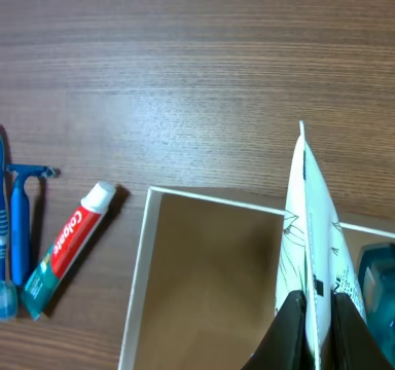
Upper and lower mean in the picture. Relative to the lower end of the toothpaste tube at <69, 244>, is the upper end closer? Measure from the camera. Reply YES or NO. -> YES
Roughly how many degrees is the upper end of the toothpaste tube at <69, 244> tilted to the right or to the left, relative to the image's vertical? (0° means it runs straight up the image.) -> to the right by 34°
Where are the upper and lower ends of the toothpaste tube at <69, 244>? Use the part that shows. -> <110, 183> and <20, 316>
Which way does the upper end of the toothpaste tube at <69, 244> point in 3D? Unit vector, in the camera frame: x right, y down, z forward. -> x=0.53, y=-0.78, z=-0.35
